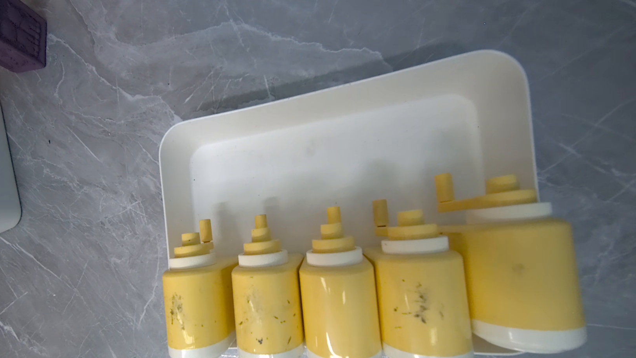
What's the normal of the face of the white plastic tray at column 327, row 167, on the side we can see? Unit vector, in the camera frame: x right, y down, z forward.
(-0.04, -0.17, -0.99)
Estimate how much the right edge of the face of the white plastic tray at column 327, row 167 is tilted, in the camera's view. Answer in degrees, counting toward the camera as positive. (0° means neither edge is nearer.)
0
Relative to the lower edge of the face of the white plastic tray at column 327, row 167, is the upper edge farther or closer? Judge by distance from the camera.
Farther
